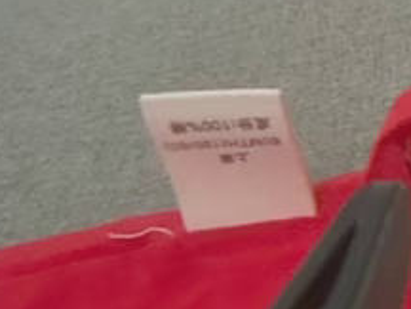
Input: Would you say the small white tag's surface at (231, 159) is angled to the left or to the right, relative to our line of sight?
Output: left
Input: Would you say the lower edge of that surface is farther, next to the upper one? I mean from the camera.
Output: yes
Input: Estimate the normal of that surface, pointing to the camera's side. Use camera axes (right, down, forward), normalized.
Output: x=-0.25, y=0.64, z=-0.73
